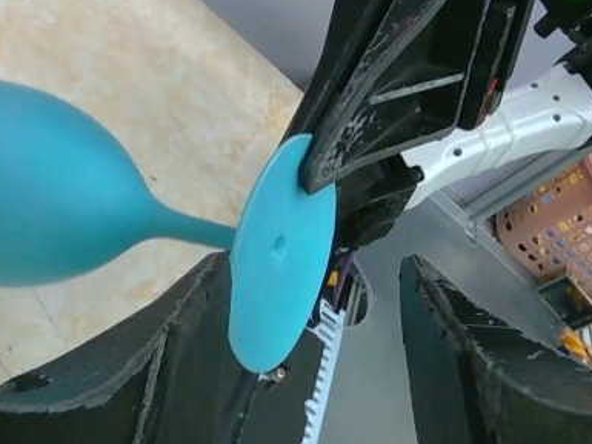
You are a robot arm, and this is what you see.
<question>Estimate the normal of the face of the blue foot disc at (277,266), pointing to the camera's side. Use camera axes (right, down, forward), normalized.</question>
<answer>[0.89, 0.15, -0.42]</answer>
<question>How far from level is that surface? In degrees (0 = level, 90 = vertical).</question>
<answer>42 degrees</answer>
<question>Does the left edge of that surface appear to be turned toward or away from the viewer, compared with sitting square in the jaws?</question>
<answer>toward the viewer</answer>
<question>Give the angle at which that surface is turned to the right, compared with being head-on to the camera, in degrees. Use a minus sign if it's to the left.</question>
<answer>64</answer>
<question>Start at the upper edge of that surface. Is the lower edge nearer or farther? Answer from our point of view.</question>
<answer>farther</answer>
